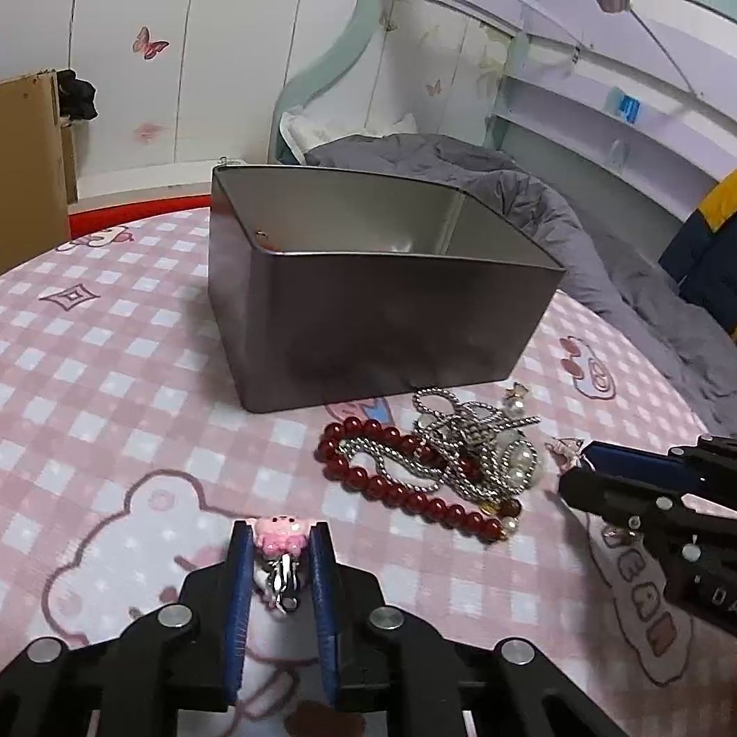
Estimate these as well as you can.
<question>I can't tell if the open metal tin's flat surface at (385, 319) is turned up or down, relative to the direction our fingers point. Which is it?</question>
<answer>Down.</answer>
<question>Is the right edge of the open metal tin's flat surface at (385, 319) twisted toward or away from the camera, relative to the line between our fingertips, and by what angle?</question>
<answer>Away by 16 deg.</answer>
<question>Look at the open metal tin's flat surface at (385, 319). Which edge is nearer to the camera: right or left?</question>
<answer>Left.</answer>
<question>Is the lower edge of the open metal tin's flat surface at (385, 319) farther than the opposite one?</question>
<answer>Yes.</answer>
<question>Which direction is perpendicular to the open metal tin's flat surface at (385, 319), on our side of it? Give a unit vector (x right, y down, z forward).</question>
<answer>[0.40, 0.67, -0.62]</answer>
